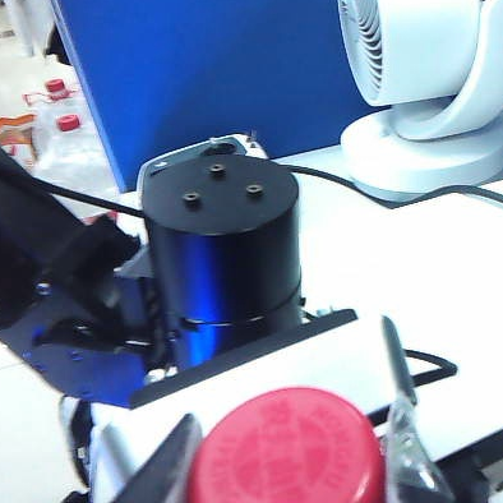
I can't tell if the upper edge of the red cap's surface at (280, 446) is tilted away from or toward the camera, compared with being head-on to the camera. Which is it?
Away from the camera
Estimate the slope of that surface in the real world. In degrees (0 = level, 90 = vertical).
9°
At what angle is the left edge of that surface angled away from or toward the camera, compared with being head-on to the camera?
5° away from the camera
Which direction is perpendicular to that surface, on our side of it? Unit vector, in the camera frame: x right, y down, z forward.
[-0.09, -0.79, -0.60]
